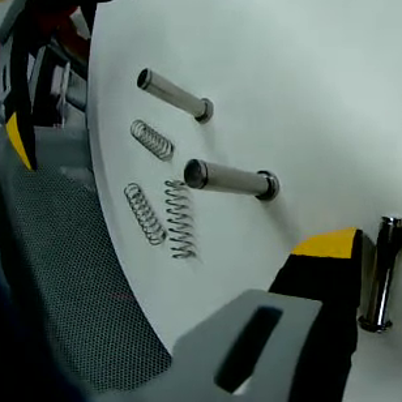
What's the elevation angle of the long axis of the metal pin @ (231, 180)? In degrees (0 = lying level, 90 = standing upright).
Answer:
89 degrees
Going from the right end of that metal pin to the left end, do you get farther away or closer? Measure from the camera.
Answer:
Closer
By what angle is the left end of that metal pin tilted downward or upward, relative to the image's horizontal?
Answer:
10 degrees upward
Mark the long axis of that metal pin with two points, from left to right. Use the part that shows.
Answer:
(184, 171) and (279, 187)
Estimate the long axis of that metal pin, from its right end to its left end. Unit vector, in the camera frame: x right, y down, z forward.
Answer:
x=-0.71, y=-0.02, z=-0.70
